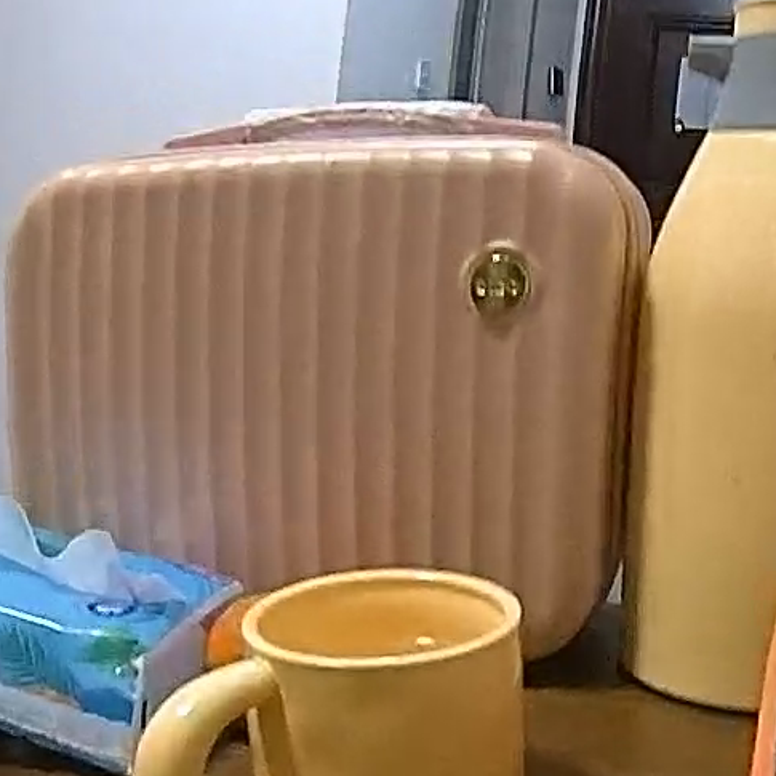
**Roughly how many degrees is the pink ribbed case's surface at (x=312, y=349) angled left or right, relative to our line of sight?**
left by 22°

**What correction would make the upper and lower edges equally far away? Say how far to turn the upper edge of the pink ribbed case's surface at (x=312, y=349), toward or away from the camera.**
turn it away from the camera by 6°

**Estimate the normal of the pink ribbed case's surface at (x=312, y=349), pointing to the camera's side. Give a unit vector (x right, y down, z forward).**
x=-0.31, y=0.12, z=-0.94

